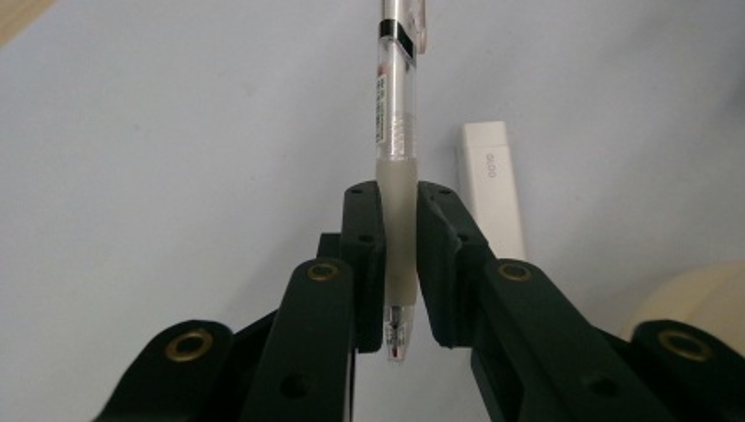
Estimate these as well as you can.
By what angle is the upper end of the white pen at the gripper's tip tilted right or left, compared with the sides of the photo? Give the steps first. Ends: upper (396, 0); lower (400, 361)
Result: 1 degree left.
